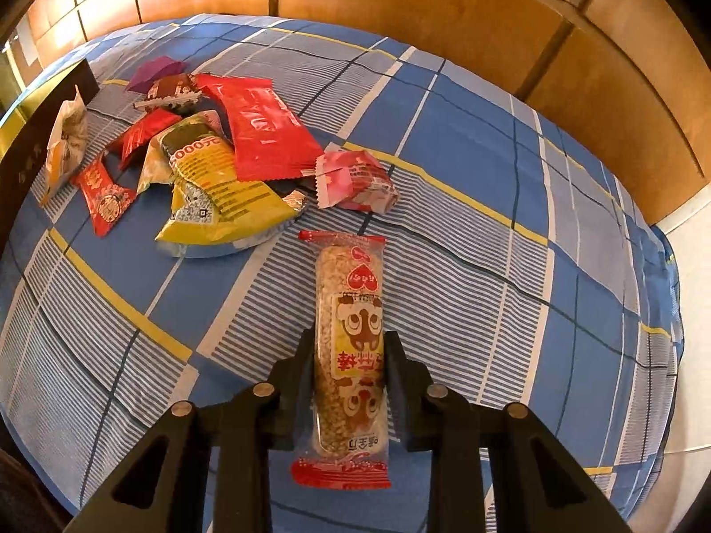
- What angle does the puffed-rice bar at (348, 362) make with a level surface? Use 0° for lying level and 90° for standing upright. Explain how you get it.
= Ends: upper (349, 231); lower (347, 490)
Axis, lower to upper (right, down, forward): (0.00, -0.94, 0.34)
Up: (0.17, -0.35, -0.92)
Result: 1°.
